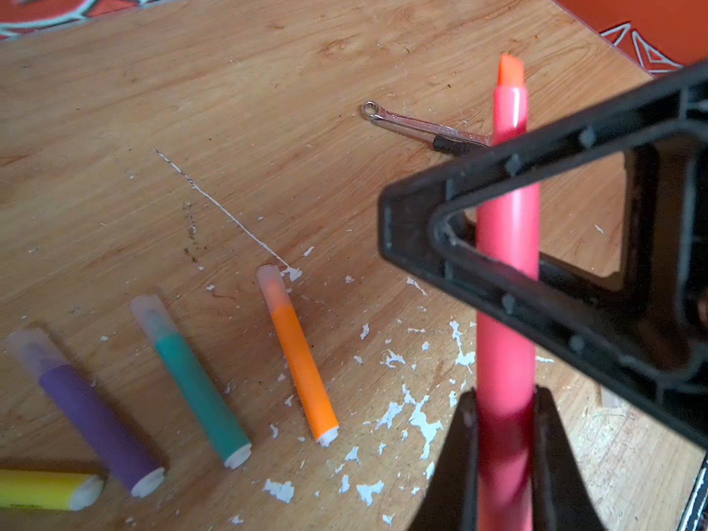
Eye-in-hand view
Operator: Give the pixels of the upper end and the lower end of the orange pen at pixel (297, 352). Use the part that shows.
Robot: (264, 265) and (331, 443)
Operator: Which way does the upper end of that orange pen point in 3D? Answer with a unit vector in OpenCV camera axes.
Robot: [-0.40, -0.82, 0.41]
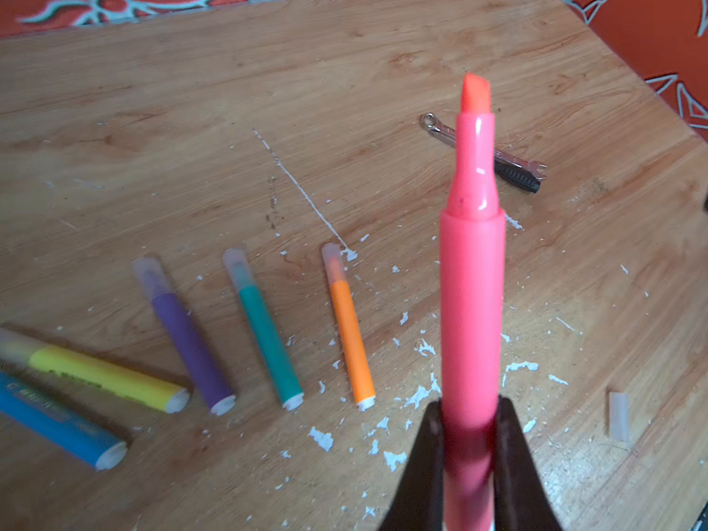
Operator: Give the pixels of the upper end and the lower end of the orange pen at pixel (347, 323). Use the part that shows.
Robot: (328, 243) and (367, 409)
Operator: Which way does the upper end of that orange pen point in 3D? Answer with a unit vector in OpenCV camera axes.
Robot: [-0.25, -0.89, 0.38]
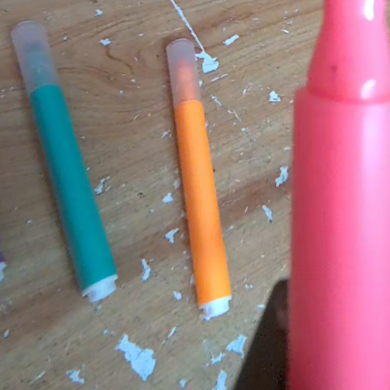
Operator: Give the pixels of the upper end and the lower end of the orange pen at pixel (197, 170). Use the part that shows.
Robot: (179, 39) and (217, 316)
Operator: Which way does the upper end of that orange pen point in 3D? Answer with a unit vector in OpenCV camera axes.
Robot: [-0.18, -0.97, 0.17]
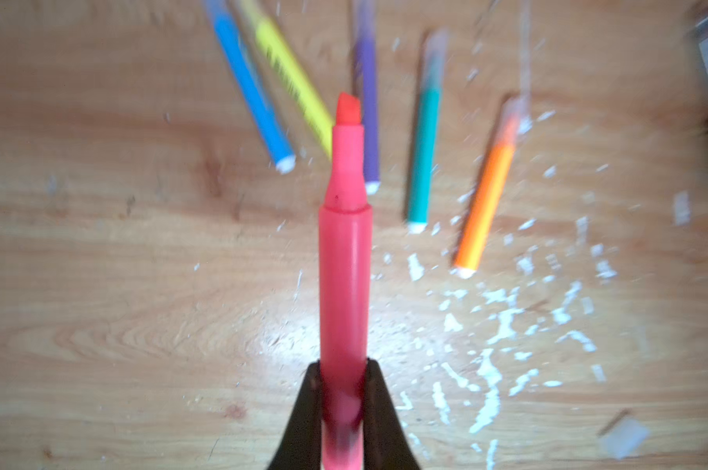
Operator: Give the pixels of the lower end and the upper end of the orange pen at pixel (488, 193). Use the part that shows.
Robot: (462, 278) and (517, 96)
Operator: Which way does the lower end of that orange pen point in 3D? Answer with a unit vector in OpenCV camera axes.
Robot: [-0.30, 0.95, 0.02]
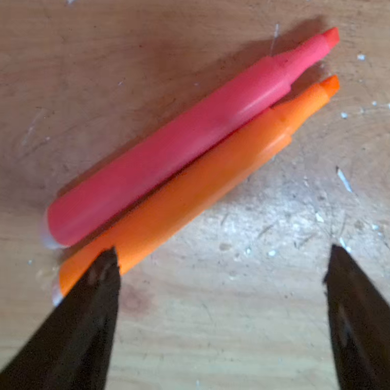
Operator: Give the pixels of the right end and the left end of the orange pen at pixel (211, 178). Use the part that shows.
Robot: (340, 81) and (60, 291)
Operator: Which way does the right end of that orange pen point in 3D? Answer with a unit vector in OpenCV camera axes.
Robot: [0.82, -0.54, -0.19]
